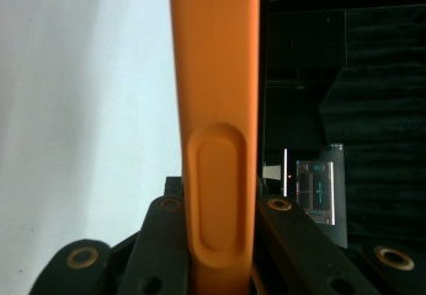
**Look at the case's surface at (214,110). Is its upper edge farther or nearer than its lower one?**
nearer

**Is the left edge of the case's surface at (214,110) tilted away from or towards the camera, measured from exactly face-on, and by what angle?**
3 deg towards

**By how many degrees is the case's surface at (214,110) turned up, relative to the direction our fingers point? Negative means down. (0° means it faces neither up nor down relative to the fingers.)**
-6

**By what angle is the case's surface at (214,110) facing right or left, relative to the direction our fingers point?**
2 deg left

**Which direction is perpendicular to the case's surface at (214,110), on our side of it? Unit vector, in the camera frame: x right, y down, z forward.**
[0.05, 0.41, -0.91]

